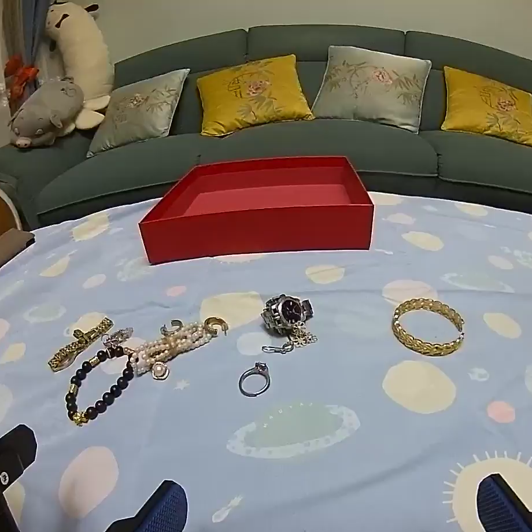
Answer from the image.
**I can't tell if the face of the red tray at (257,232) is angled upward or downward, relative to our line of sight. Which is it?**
downward

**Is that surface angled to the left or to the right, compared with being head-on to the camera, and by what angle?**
to the left by 6 degrees

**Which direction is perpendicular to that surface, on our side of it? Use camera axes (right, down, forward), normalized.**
[-0.07, 0.50, -0.86]

